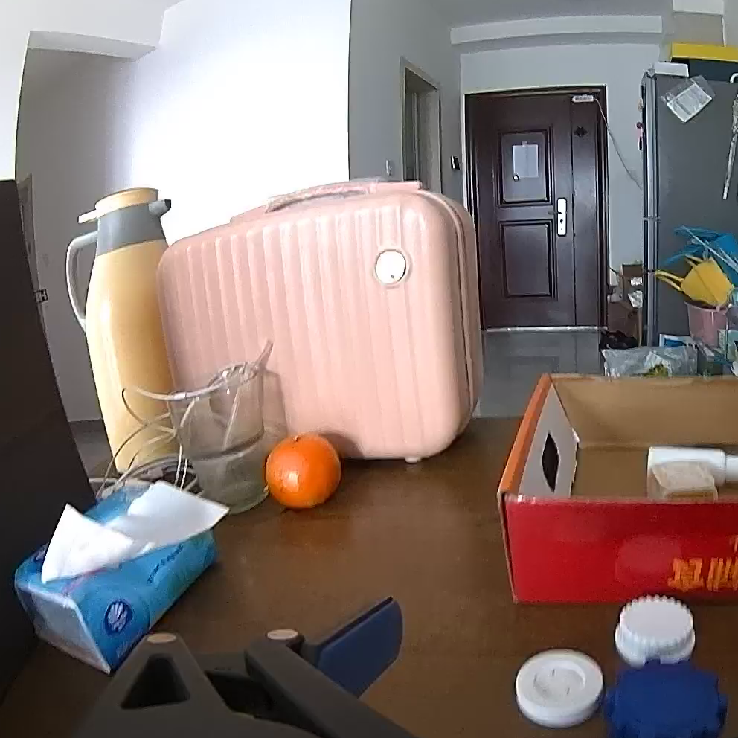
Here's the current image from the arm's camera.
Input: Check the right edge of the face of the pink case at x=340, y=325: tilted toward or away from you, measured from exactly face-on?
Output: Toward
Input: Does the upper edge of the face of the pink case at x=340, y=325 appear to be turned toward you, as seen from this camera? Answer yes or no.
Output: Yes
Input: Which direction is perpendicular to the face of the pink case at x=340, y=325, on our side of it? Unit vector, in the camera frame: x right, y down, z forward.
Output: x=-0.33, y=0.27, z=-0.90
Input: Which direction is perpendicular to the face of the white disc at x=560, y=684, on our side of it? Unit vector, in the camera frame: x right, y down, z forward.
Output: x=-0.15, y=-0.95, z=-0.26
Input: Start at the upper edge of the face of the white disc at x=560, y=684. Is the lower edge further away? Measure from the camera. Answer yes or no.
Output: No
